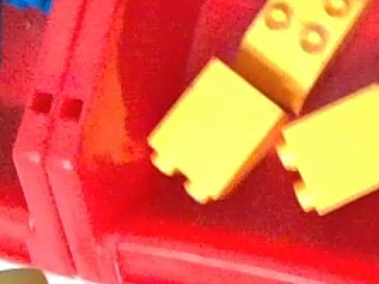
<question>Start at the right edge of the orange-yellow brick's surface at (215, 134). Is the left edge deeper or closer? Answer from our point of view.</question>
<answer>deeper</answer>
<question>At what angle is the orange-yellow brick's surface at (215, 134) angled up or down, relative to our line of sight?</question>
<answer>5° up</answer>
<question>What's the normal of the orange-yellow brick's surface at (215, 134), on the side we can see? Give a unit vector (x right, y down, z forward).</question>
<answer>[-0.26, -0.07, -0.96]</answer>
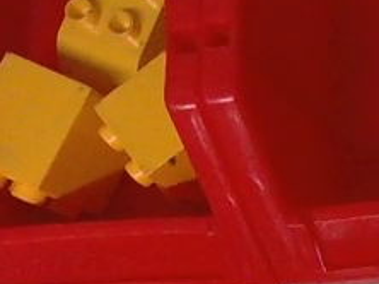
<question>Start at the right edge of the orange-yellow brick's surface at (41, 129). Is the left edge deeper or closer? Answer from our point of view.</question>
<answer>deeper</answer>
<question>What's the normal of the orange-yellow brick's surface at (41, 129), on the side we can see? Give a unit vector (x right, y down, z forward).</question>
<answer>[-0.46, -0.34, -0.82]</answer>
